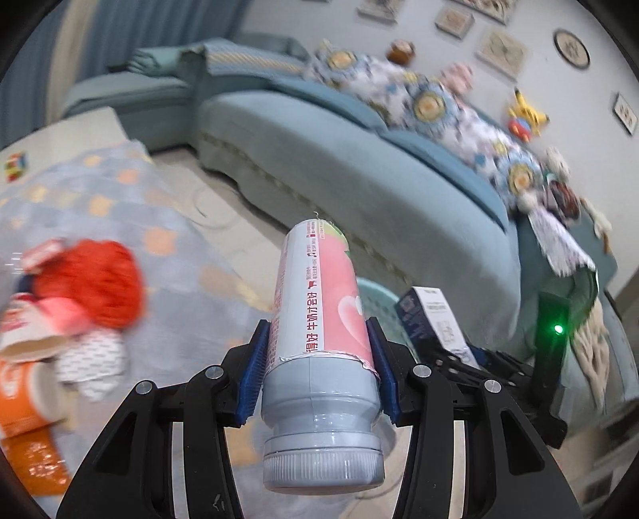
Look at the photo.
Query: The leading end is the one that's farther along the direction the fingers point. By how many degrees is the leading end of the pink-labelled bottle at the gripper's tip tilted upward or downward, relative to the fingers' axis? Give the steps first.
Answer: Ends: upper column 314, row 219; lower column 321, row 494
Axis, lower to upper (right, down, forward): (-0.03, -0.60, 0.80)
Fingers: (-0.01, -0.24, 0.97)
Result: 23° up
